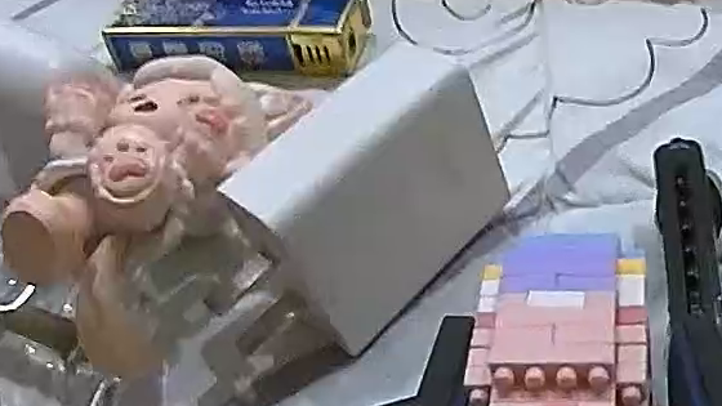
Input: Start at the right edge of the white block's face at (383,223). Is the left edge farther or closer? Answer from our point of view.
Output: Closer.
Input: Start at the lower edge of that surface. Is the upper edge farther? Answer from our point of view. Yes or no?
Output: No.
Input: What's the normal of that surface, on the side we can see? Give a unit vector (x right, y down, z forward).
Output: x=0.58, y=0.27, z=-0.77
